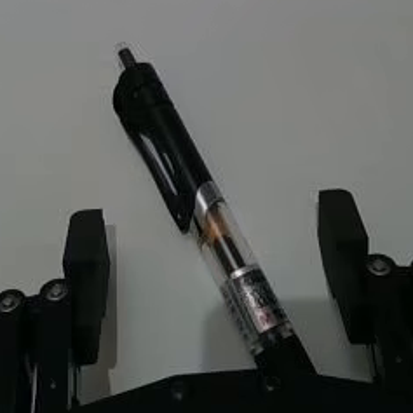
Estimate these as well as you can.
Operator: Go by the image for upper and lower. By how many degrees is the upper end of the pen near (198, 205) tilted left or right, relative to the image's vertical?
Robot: Left by 30°
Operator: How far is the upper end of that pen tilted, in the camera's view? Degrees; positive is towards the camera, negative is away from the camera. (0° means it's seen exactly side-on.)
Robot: -12
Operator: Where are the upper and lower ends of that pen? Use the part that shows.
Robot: (110, 50) and (298, 381)
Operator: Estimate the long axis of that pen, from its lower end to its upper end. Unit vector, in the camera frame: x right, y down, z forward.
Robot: [-0.50, -0.85, 0.19]
